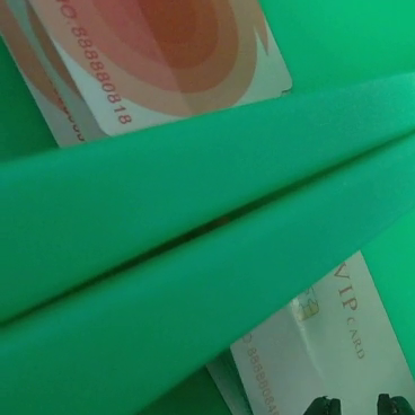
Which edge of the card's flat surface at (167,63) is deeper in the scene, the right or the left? Right
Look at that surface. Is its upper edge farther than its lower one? Yes
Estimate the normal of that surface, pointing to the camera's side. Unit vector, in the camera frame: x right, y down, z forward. (0.49, -0.21, -0.84)
